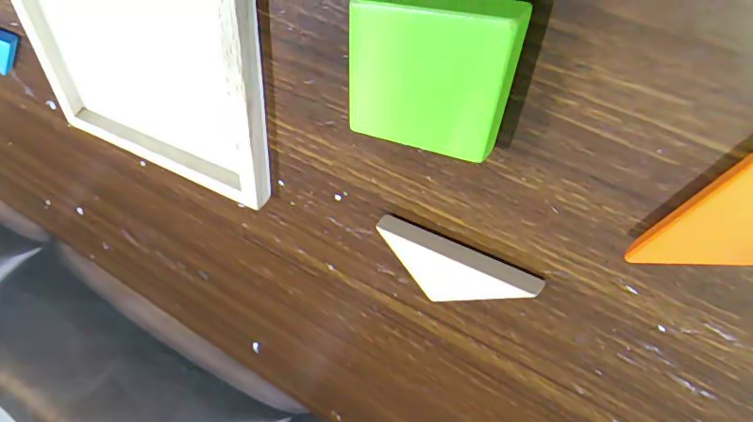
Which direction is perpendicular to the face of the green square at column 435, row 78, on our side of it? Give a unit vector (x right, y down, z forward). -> (-0.50, 0.64, -0.59)
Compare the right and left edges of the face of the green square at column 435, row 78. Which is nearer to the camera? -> Right
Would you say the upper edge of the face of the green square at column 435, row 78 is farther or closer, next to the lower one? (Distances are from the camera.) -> Closer
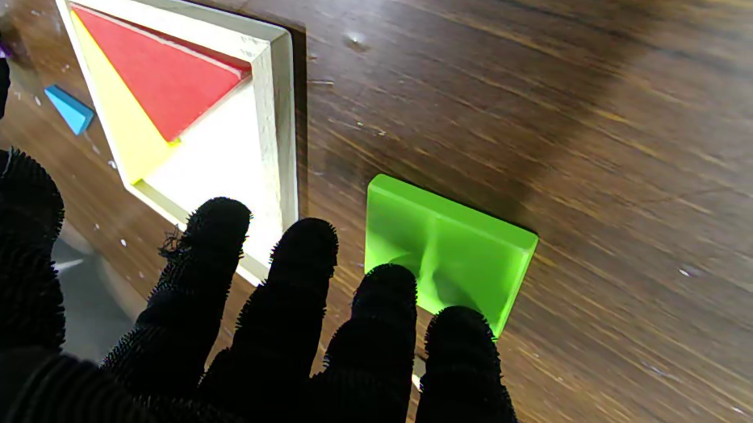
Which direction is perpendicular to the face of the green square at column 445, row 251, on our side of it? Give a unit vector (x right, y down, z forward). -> (-0.51, 0.59, -0.62)
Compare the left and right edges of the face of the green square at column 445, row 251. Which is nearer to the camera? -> Right
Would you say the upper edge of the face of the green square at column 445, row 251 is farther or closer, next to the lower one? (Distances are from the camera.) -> Closer
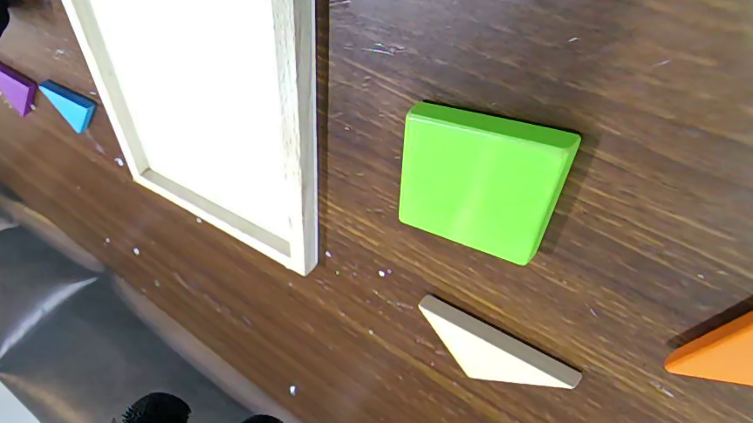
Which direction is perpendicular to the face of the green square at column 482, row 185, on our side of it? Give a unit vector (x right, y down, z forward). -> (-0.53, 0.58, -0.62)
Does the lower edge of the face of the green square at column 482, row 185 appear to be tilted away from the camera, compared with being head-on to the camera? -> Yes
